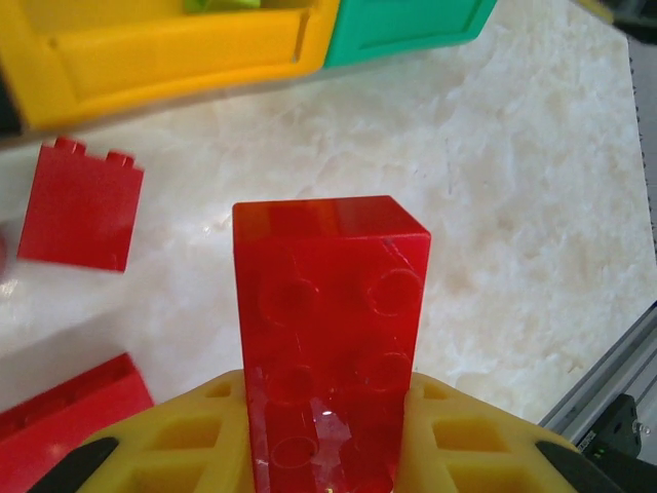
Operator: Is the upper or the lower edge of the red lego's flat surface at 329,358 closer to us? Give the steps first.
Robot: Normal (right, down, forward): [0.16, 0.36, -0.92]
Result: The upper edge.
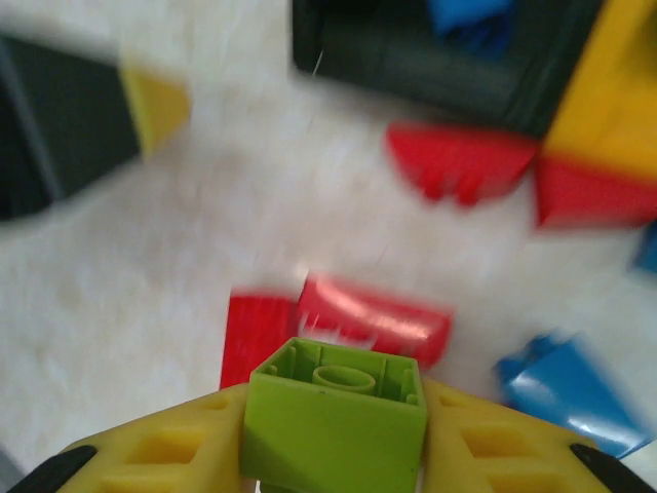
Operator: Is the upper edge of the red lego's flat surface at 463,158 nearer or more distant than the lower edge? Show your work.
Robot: Normal (right, down, forward): [-0.31, -0.19, -0.93]
Result: More distant.
